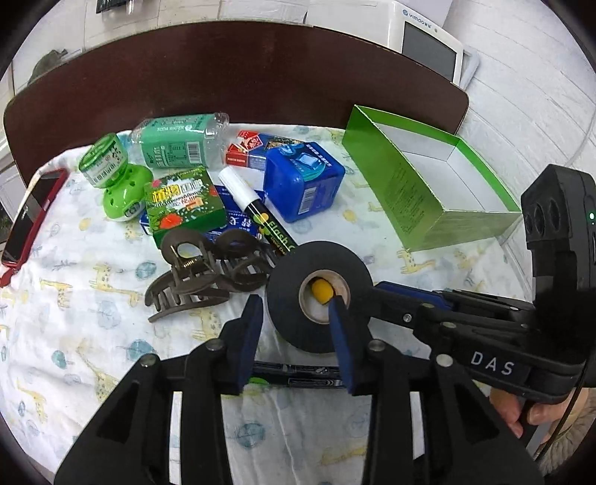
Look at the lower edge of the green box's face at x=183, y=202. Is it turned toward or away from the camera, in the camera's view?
toward the camera

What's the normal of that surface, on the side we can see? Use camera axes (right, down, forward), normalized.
(0.19, -0.58, -0.80)

